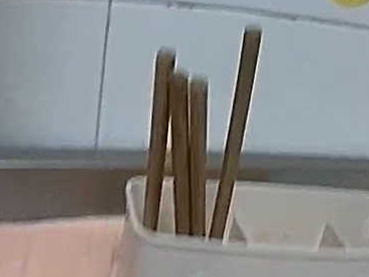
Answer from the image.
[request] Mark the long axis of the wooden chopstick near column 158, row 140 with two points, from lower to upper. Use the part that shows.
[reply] column 150, row 231 and column 165, row 49
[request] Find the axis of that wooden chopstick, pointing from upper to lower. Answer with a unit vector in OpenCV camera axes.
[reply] x=-0.09, y=0.73, z=0.67
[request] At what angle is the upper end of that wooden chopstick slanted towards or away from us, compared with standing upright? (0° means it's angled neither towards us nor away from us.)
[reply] 20 deg towards us.
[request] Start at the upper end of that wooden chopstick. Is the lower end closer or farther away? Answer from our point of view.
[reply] Farther away.
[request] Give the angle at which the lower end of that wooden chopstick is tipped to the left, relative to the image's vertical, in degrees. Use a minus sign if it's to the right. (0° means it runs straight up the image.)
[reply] 5
